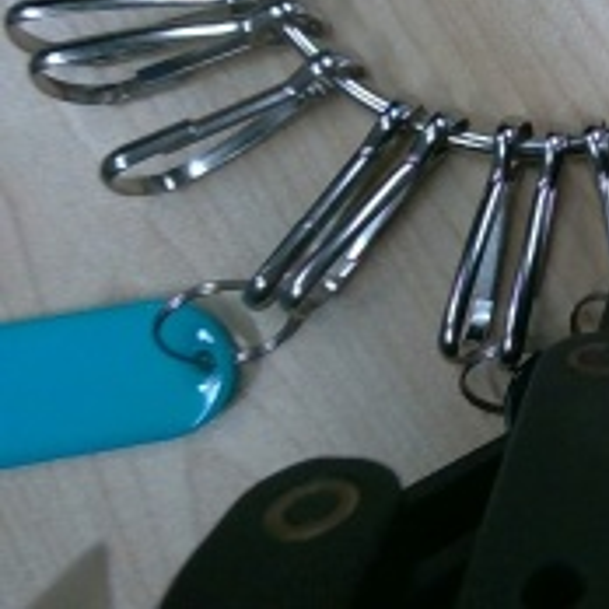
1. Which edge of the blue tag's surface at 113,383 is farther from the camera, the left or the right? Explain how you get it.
Normal (right, down, forward): [-0.34, 0.15, -0.93]
Result: Left.
